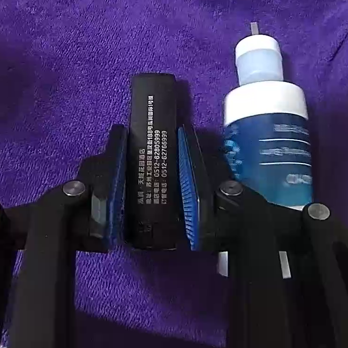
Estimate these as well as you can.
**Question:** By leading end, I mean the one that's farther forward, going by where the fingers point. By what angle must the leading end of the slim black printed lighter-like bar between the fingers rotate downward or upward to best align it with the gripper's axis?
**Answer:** turn it 43 degrees downward

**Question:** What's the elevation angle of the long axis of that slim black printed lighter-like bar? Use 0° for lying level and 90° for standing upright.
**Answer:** 2 degrees

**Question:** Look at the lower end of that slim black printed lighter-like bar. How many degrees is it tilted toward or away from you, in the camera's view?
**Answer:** 14 degrees toward me

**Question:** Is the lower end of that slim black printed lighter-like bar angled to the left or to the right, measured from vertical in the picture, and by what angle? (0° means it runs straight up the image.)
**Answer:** 1 degree to the left

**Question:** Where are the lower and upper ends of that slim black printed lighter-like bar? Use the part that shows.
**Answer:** [149, 249] and [153, 73]

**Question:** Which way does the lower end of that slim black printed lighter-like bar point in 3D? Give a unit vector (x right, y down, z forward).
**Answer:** x=0.01, y=0.98, z=-0.17

